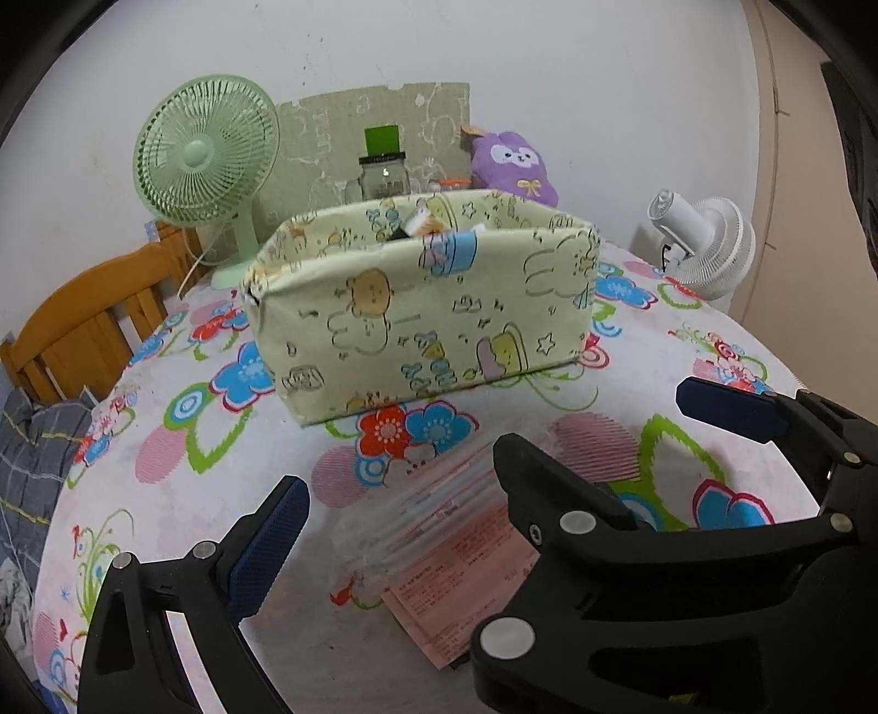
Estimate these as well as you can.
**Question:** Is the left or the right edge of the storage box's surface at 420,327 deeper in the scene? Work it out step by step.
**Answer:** Normal (right, down, forward): x=0.29, y=0.56, z=-0.77
Result: The right edge

